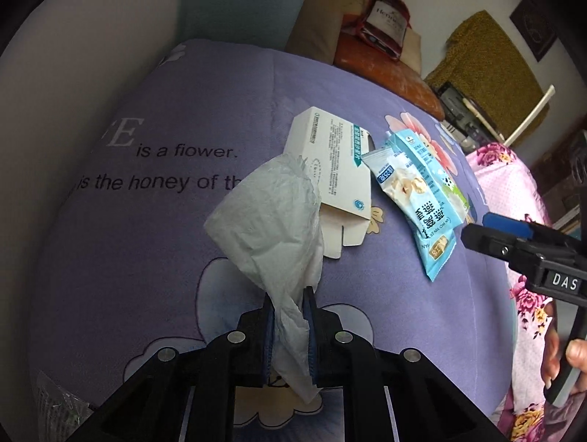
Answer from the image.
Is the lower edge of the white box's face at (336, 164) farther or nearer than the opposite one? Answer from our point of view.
nearer

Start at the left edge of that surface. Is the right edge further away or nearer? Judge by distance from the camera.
further away

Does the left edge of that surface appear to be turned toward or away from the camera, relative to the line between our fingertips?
toward the camera

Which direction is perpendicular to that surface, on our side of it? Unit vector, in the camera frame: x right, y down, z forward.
(0.30, -0.39, -0.87)

